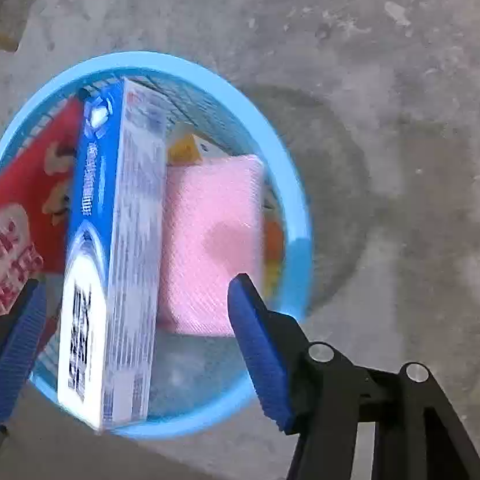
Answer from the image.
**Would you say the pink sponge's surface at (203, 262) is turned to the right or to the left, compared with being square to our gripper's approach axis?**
left

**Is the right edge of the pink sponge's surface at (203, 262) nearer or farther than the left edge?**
nearer

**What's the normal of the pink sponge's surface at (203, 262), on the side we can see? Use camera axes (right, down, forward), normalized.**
[-0.09, -0.01, -1.00]

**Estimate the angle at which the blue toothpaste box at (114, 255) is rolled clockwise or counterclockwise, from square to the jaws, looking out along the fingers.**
2° CW

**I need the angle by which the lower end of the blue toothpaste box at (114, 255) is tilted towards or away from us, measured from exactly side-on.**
3° towards

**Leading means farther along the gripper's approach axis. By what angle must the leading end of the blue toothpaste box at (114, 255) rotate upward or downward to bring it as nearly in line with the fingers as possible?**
turn it 64° down

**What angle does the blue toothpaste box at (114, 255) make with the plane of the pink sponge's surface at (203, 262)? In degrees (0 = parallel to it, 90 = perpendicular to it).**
4°

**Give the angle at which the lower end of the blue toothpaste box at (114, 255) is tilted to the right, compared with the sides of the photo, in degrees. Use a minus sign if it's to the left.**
-3

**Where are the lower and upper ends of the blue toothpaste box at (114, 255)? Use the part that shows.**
(108, 430) and (123, 79)

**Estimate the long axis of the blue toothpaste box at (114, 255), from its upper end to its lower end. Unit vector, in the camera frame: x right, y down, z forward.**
[0.00, 1.00, -0.09]

